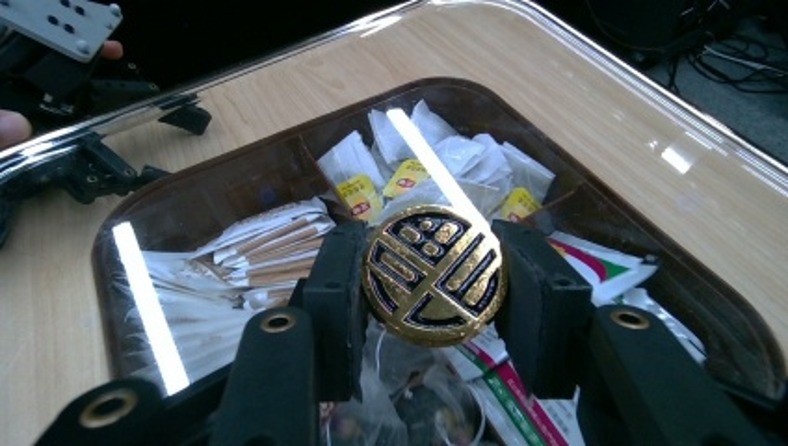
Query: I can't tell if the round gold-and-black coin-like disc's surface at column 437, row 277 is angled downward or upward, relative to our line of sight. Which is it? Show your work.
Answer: Normal (right, down, forward): (-0.11, -0.50, -0.86)
Result: upward
